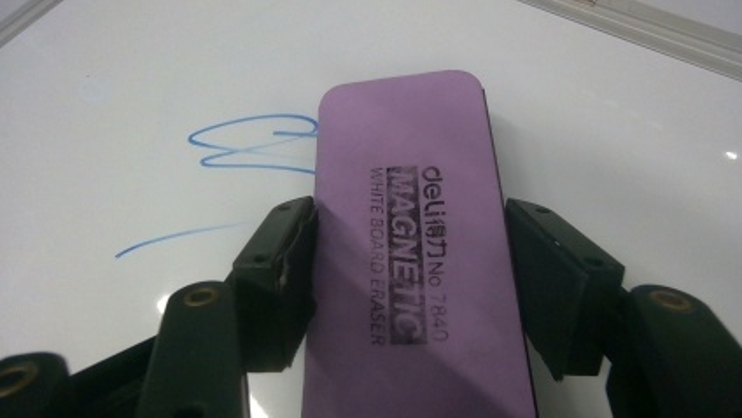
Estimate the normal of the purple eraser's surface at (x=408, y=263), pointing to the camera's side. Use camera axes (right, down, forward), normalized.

x=-0.12, y=-0.33, z=-0.94

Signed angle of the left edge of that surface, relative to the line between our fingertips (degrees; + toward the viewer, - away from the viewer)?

-8

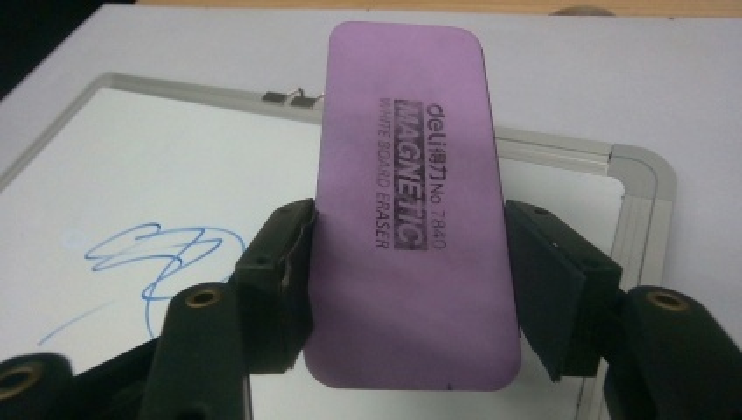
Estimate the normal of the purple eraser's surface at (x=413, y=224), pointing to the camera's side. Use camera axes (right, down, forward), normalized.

x=0.00, y=-0.33, z=-0.94

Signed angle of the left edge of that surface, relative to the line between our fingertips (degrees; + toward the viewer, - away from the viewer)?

0

